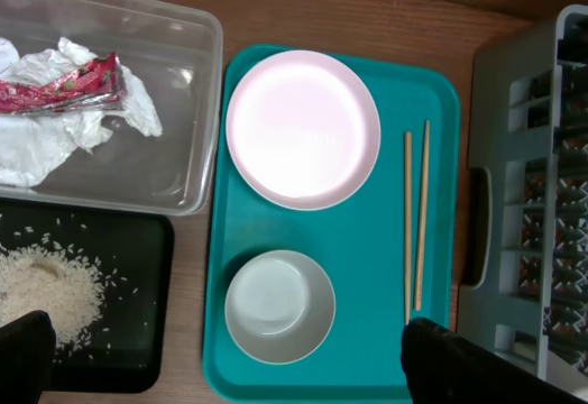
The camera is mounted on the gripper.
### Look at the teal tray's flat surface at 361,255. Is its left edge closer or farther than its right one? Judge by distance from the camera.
Closer

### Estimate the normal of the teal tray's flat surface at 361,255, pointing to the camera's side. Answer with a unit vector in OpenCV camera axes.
(0.33, -0.03, -0.94)

